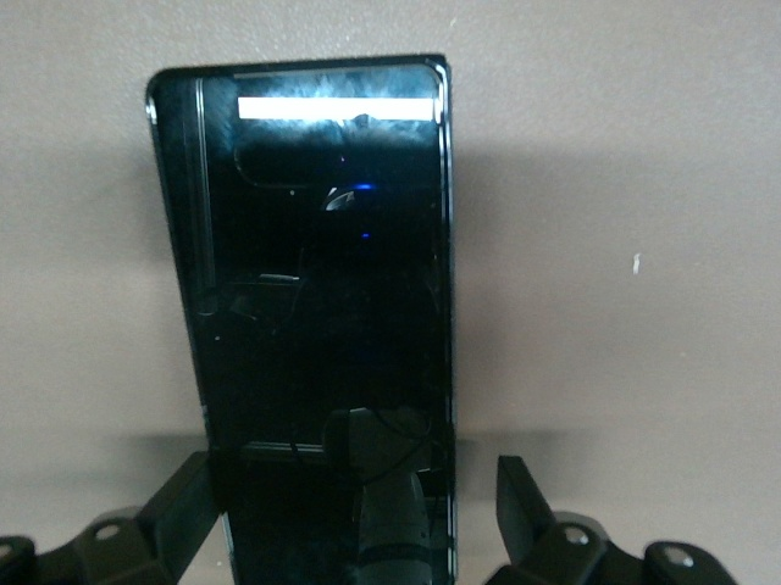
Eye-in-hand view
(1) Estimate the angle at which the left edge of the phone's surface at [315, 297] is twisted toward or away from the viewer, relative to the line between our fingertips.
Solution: 0 deg.
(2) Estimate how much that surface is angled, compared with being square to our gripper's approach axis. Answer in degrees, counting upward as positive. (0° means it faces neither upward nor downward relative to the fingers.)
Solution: -9
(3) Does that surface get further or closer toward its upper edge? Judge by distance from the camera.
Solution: Closer.
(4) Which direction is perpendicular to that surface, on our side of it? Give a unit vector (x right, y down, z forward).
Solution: [0.00, 0.26, -0.96]
